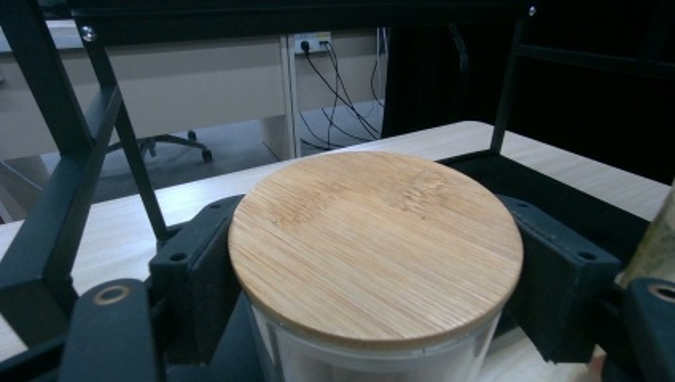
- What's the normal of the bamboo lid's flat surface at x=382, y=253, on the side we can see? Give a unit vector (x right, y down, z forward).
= x=0.00, y=-0.79, z=-0.62
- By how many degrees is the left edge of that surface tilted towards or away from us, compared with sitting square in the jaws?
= 0°
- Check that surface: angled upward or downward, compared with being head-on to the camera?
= upward
